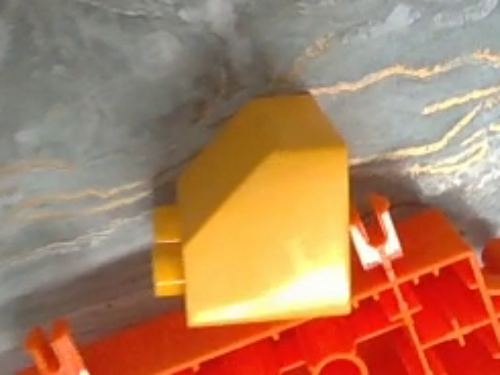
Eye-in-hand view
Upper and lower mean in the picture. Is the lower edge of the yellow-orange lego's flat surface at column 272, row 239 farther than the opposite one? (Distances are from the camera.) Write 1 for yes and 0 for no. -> 1
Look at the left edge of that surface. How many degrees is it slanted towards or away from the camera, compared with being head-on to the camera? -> Towards by 7 degrees
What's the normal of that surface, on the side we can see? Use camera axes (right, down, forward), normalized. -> x=0.09, y=0.36, z=-0.93
